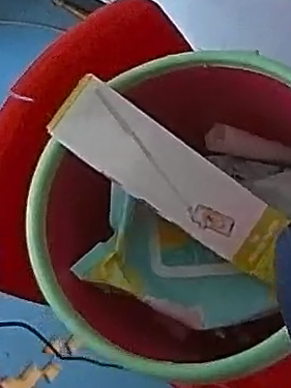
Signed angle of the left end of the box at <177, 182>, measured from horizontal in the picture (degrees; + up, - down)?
38
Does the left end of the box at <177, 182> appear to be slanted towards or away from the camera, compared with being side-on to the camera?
towards
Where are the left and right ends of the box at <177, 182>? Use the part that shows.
<68, 97> and <286, 266>
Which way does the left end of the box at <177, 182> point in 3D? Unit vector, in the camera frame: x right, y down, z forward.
(-0.77, -0.59, -0.23)
